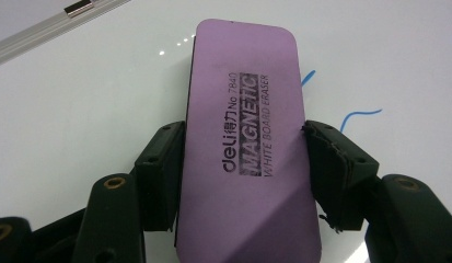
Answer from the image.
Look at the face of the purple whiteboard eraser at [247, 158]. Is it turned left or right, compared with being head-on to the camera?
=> right
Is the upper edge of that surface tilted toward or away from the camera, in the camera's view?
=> away
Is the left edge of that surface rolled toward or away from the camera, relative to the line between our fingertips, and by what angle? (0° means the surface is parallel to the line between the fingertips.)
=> 6° toward
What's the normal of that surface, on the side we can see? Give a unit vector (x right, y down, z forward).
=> (0.13, -0.38, -0.92)
